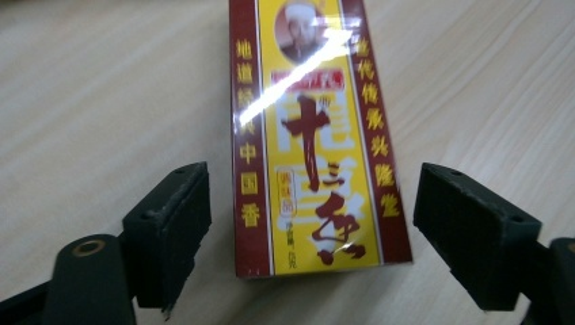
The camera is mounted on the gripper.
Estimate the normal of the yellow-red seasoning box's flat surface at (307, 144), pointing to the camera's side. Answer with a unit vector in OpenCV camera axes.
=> x=0.05, y=-0.28, z=-0.96
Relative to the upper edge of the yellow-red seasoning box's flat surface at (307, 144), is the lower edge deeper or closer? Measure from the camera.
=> closer
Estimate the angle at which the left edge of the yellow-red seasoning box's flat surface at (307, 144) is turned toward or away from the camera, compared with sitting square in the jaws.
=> 3 degrees toward
